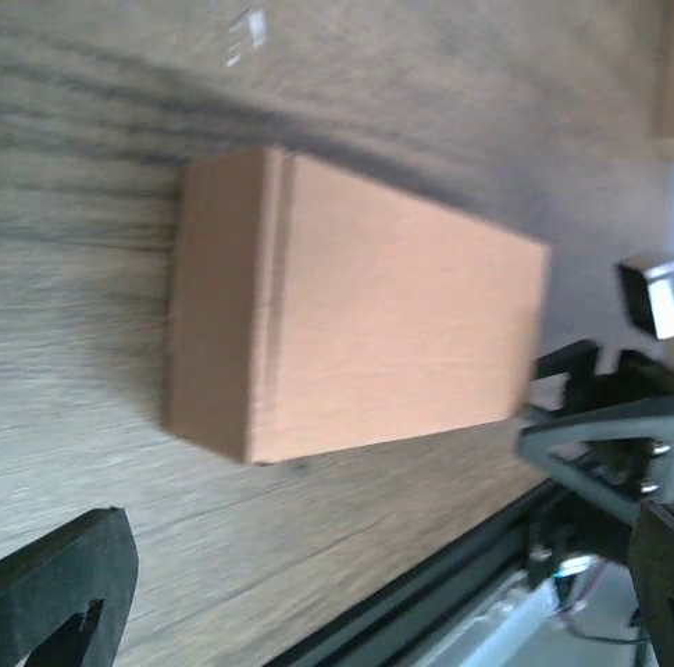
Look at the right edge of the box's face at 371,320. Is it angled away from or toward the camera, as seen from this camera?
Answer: away from the camera
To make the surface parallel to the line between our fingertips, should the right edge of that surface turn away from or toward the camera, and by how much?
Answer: turn it toward the camera by 49°
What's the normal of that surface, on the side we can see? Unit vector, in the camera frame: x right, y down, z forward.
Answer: (0.70, 0.12, -0.70)
